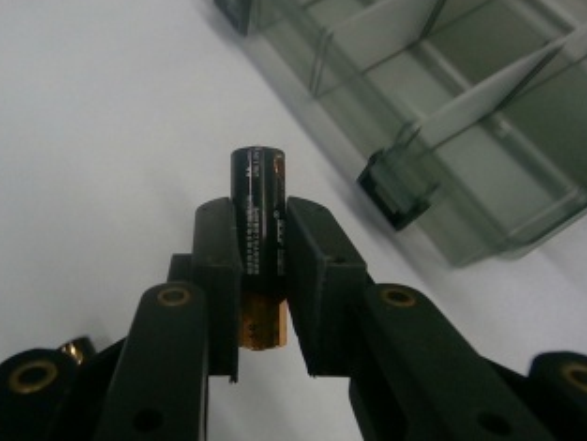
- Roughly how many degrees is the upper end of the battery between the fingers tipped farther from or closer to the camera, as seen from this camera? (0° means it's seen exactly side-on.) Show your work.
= Ends: upper [260, 146]; lower [265, 350]
Axis, lower to upper (right, down, forward): x=-0.04, y=-1.00, z=0.08
Result: Farther by 1°
